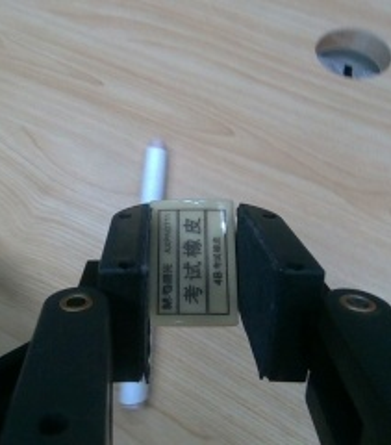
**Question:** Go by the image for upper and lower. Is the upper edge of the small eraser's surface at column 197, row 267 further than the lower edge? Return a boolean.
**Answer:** true

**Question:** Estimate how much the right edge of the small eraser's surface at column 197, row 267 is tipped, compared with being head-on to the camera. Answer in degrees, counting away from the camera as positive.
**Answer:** 8

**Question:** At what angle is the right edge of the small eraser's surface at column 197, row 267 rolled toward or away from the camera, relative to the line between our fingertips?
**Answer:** away by 1 degree

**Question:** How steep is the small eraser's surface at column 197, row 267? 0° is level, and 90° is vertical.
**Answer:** 13 degrees

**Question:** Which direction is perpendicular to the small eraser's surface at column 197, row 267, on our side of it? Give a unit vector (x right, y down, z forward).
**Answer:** [0.12, -0.28, -0.95]

